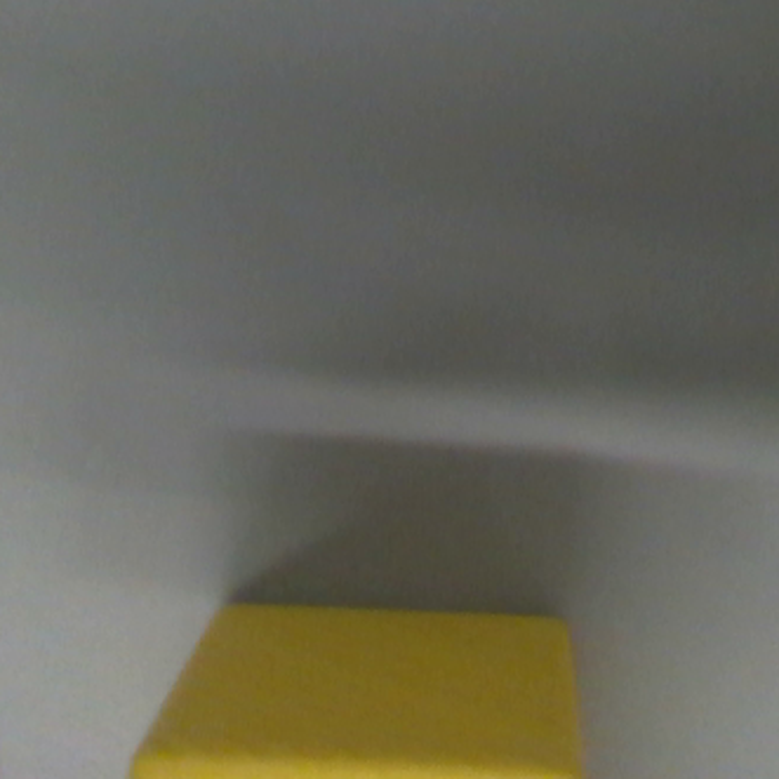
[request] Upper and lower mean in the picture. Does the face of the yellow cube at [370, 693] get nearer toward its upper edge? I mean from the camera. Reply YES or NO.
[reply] NO
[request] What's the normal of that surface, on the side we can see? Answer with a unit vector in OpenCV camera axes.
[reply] [0.04, -0.98, -0.17]
